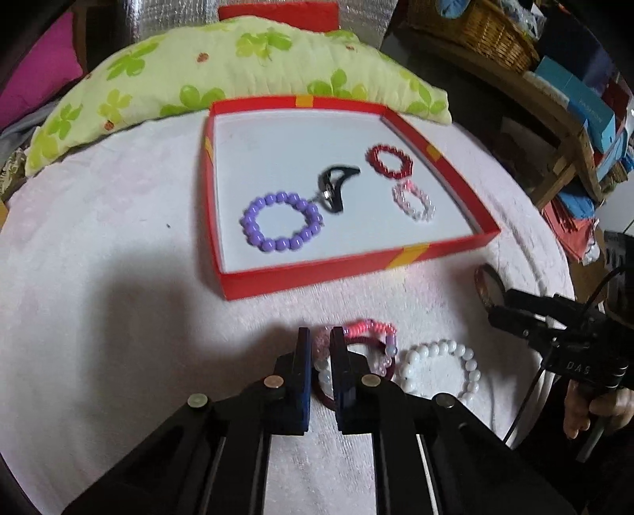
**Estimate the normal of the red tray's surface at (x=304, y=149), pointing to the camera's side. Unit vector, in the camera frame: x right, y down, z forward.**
x=0.18, y=-0.55, z=-0.82

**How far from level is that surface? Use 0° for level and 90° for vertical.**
2°

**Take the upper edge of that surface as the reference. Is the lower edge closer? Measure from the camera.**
Yep

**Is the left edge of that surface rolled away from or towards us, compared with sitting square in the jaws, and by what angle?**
Towards us by 10°

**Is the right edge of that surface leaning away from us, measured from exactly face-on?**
Yep

